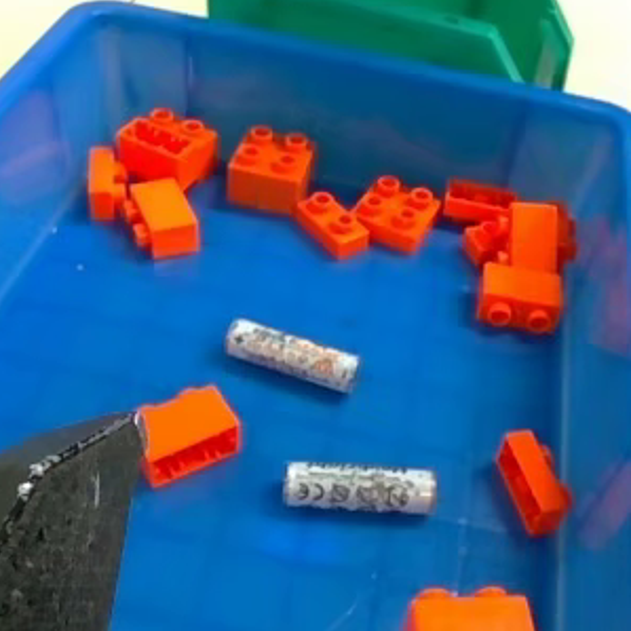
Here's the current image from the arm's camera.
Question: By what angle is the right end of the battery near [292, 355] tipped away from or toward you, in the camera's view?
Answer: 13 degrees toward

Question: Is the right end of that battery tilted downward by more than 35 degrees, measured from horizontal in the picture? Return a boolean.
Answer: false

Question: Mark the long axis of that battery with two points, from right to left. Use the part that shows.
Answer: [356, 377] and [227, 333]

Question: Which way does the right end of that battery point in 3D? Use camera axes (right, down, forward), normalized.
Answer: [0.93, 0.31, -0.21]

